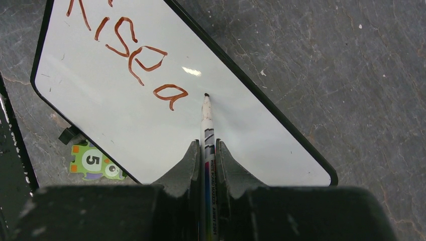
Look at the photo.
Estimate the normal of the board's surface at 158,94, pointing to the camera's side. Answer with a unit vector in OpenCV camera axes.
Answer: (-0.33, 0.49, -0.80)
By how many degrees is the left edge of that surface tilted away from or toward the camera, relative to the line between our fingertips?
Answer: away by 20 deg
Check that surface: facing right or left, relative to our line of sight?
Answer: left
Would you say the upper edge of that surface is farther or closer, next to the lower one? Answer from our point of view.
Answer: closer
